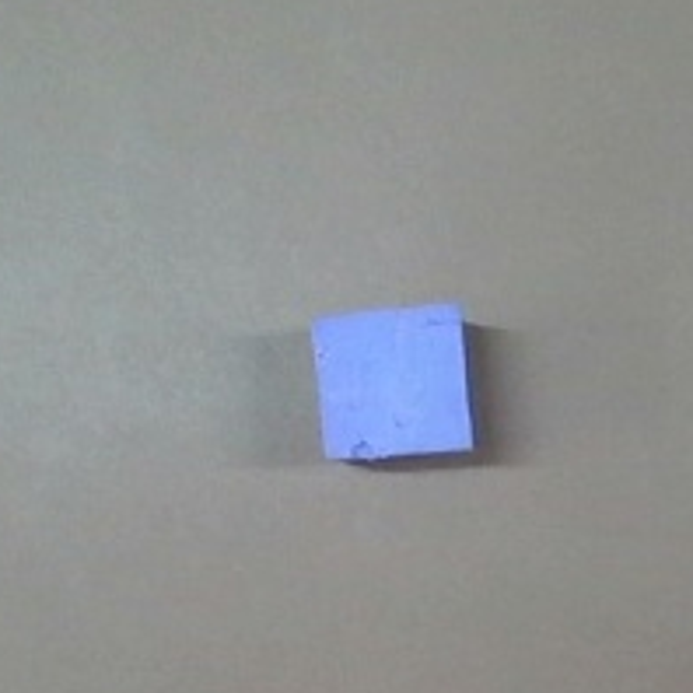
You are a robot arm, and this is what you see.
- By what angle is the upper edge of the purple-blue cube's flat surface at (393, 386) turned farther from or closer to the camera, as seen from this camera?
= 1 deg farther
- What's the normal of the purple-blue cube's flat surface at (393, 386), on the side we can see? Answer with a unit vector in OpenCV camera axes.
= (-0.01, -0.04, -1.00)
